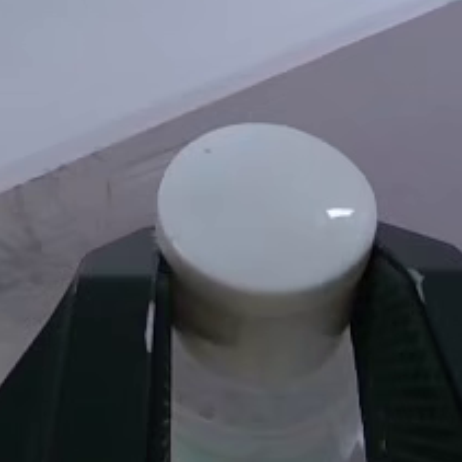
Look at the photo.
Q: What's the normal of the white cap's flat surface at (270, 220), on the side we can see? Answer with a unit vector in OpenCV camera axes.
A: x=0.09, y=-0.66, z=-0.74
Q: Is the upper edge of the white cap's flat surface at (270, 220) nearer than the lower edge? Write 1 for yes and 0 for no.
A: 0
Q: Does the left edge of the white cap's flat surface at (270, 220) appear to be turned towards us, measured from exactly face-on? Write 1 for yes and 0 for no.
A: 1
